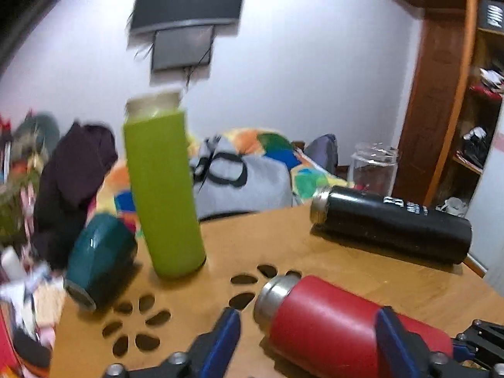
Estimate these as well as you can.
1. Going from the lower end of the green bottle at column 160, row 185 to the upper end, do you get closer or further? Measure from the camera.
closer
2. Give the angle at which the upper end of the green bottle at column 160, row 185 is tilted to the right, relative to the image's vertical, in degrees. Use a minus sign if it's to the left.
-10
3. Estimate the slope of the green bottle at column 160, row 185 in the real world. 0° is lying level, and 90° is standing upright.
89°
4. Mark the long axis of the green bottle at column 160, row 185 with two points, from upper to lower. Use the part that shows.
column 150, row 94 and column 184, row 275
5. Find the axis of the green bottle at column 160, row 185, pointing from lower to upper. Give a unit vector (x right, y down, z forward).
[-0.05, -0.93, -0.36]
